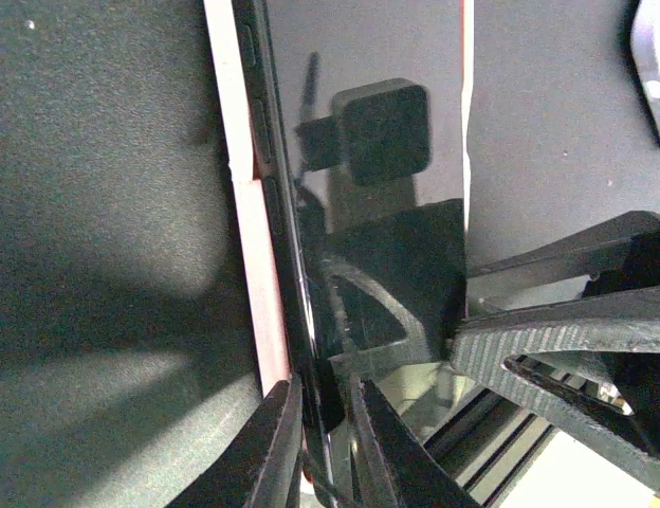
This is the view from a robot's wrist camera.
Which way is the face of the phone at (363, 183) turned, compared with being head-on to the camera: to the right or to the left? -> Right.
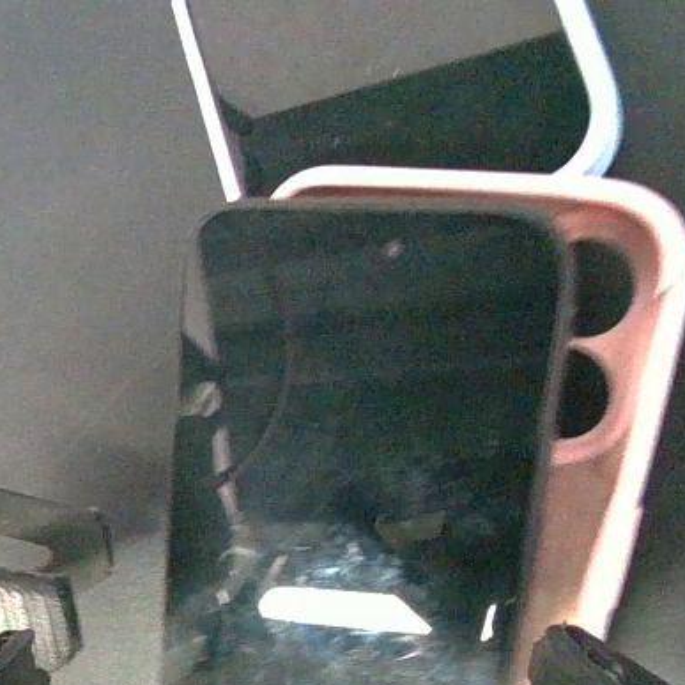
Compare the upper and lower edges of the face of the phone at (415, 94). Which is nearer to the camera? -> Lower.
